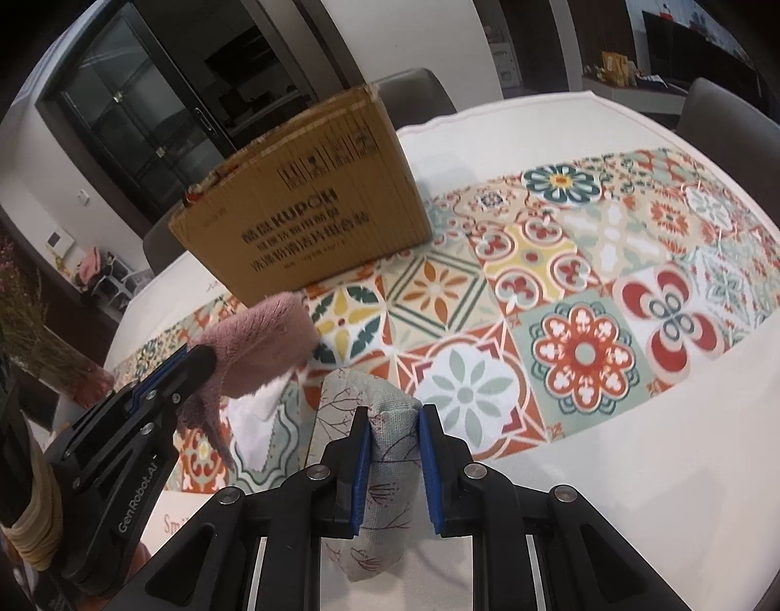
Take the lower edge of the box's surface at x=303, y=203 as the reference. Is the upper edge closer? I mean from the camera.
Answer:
yes
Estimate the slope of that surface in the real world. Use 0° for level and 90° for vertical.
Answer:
89 degrees
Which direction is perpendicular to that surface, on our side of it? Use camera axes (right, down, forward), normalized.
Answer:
[0.09, 0.76, -0.65]
